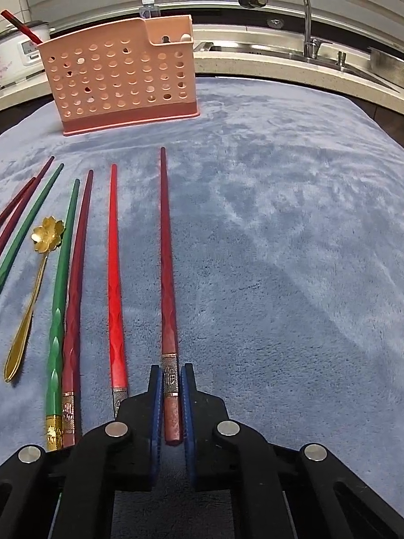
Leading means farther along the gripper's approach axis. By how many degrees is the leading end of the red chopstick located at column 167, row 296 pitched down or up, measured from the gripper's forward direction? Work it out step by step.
Ends: upper column 162, row 147; lower column 173, row 445
Axis, lower to upper (right, down, forward): (-0.10, -0.76, 0.64)
Fingers: (-0.10, -0.13, 0.99)
Result: up by 42°

